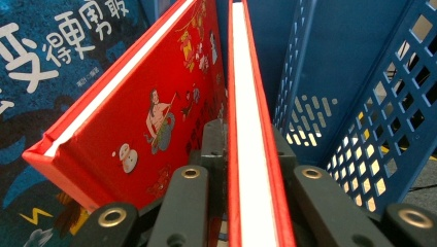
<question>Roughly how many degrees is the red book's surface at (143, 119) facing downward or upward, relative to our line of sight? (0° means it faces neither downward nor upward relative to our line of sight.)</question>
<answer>down by 6 degrees</answer>
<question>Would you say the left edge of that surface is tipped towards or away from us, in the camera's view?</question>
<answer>towards</answer>
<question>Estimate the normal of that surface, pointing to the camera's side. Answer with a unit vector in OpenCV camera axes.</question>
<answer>[0.96, 0.07, -0.26]</answer>
